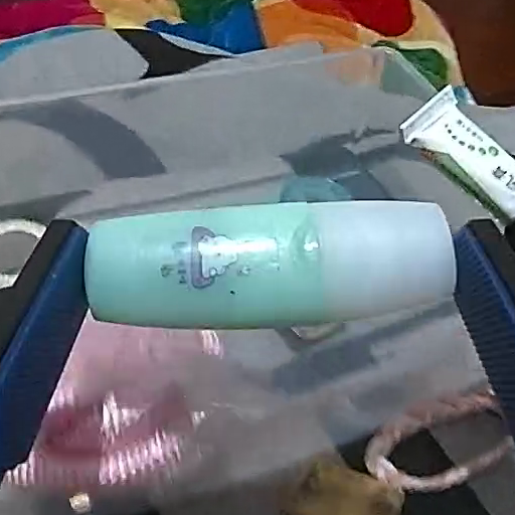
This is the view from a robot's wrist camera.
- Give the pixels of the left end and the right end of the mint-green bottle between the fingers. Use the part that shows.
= (x=85, y=271) and (x=453, y=252)
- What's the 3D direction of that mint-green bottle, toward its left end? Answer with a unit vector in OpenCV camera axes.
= x=-1.00, y=0.05, z=-0.08
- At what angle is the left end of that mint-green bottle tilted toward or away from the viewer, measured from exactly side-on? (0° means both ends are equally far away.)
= Toward by 6 degrees
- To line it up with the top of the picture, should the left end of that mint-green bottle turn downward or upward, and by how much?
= Turn it up by 3 degrees
